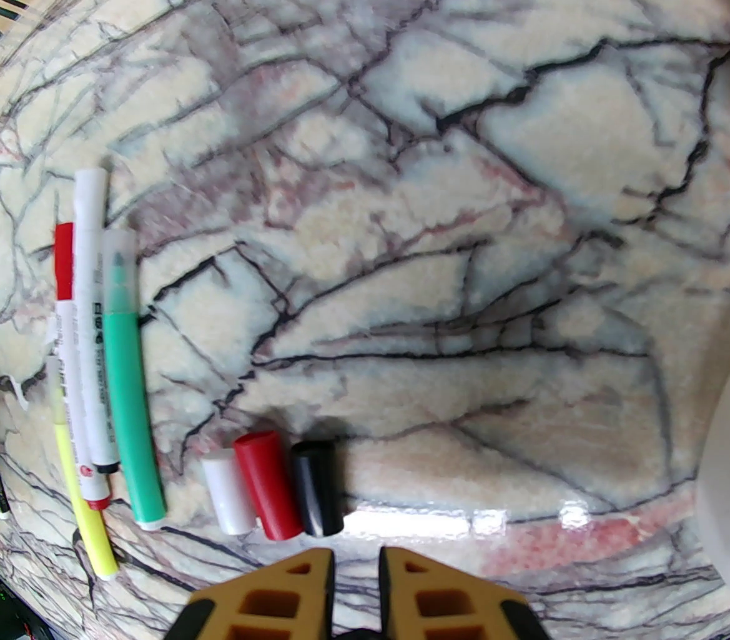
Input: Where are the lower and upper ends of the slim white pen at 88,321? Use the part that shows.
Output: 108,473 and 93,167
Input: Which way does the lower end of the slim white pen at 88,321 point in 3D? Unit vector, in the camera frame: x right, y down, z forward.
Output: [0.06, 1.00, 0.01]
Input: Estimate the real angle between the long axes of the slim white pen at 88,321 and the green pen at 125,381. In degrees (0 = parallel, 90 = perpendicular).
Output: 0 deg
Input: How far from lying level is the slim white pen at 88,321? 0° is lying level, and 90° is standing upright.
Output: 0 deg
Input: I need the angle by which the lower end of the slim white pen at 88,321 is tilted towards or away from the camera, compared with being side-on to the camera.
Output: 2 deg towards the camera
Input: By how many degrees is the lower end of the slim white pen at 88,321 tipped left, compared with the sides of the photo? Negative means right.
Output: -3
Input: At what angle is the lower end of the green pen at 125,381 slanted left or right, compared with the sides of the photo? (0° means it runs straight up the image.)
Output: 6 deg right
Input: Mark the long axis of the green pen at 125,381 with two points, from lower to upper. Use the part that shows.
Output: 153,530 and 121,229
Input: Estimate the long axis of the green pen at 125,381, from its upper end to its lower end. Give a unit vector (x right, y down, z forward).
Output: [0.06, 1.00, 0.00]
